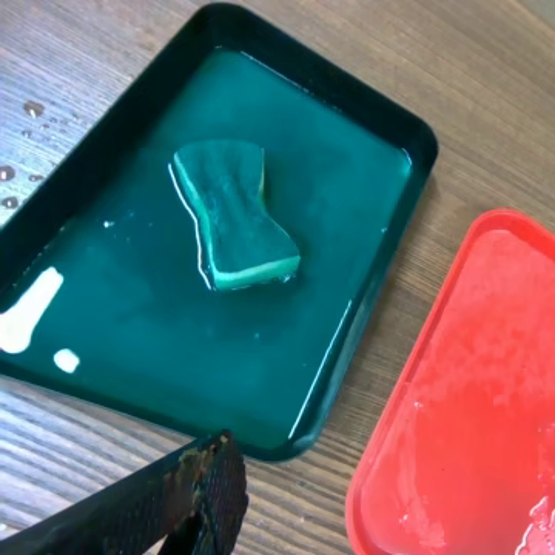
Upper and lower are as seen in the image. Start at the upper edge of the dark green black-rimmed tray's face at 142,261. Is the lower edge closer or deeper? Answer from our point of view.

closer

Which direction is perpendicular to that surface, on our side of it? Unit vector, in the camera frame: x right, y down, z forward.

x=0.13, y=-0.29, z=-0.95

